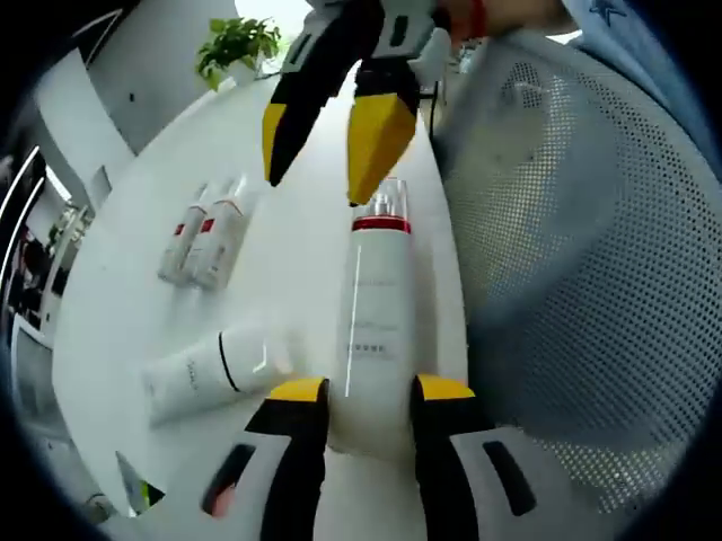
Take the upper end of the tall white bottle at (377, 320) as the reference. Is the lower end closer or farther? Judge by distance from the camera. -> Closer
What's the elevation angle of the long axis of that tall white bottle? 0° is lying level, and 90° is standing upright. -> 4°
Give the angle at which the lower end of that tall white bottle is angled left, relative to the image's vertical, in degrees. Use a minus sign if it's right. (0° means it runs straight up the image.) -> 3
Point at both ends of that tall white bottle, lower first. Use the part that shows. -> (369, 459) and (382, 178)
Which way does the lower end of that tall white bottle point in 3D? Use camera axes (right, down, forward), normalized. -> x=-0.07, y=0.85, z=-0.53
